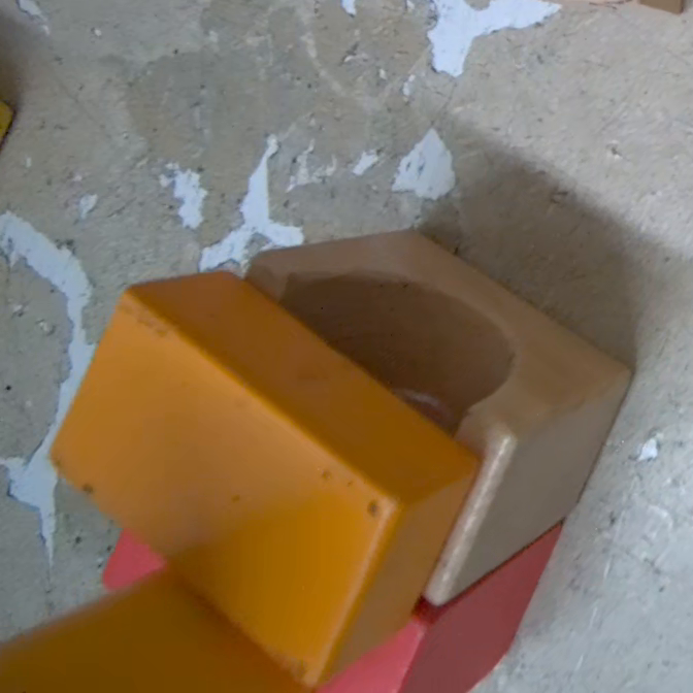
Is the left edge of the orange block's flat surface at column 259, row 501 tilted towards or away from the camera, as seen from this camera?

Away from the camera.

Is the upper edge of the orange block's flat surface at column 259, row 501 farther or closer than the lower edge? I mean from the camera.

Closer.

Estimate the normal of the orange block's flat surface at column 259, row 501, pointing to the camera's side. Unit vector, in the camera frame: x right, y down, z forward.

(-0.77, 0.18, -0.62)

